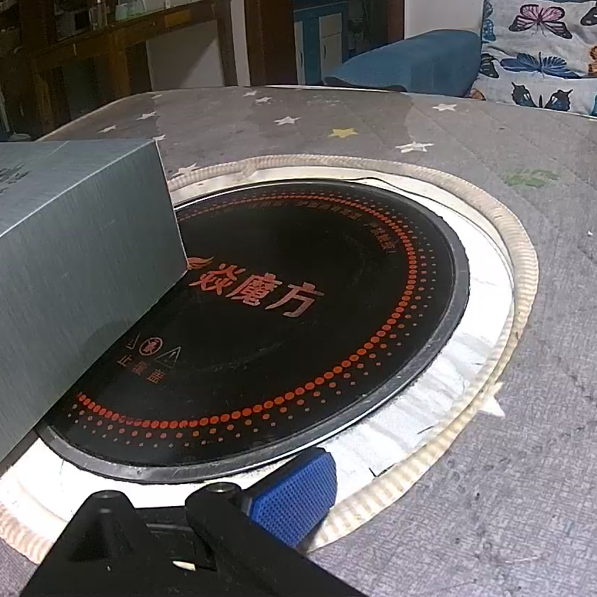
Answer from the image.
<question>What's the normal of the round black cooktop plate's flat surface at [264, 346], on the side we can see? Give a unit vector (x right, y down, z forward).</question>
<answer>[-0.18, -0.81, -0.55]</answer>
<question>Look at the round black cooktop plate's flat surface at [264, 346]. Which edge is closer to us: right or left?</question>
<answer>The right edge</answer>
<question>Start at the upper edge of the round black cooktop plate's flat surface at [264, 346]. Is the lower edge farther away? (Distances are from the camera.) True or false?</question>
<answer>False</answer>
